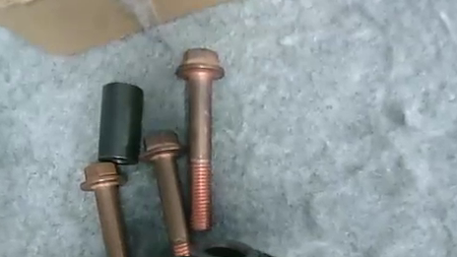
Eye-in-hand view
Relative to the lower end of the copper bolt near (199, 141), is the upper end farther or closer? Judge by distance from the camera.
farther

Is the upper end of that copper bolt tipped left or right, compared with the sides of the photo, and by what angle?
0 deg

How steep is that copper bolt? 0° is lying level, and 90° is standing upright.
6 deg

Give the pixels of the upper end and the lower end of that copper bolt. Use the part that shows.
(199, 48) and (200, 229)

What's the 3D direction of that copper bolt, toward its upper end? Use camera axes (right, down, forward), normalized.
x=-0.01, y=-0.99, z=0.17

